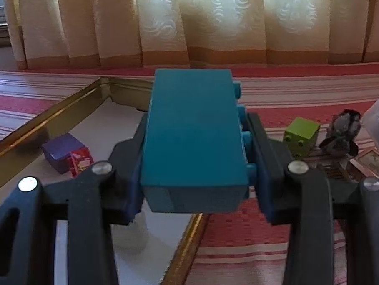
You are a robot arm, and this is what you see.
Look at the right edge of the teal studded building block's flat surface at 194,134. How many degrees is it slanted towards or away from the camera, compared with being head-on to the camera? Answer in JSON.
{"direction": "away", "degrees": 1}
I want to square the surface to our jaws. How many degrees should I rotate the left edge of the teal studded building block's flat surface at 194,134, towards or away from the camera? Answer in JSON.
{"turn": "away", "degrees": 1}
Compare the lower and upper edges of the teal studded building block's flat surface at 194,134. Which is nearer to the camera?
Lower
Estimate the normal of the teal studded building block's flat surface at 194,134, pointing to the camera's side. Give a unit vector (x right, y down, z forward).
[0.01, -0.54, -0.84]
